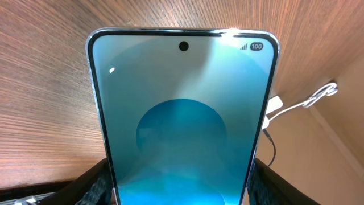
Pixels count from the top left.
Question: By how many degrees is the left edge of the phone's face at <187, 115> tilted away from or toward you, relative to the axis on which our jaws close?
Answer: 0°

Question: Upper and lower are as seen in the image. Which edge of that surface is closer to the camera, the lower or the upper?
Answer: upper

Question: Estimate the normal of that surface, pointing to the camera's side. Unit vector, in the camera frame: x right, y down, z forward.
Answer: (-0.01, 0.40, -0.92)

